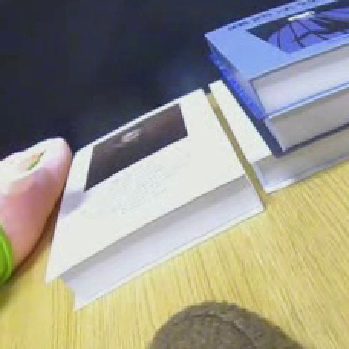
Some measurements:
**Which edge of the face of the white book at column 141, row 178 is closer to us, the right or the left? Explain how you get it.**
Normal (right, down, forward): [-0.46, -0.79, -0.41]
Result: The right edge

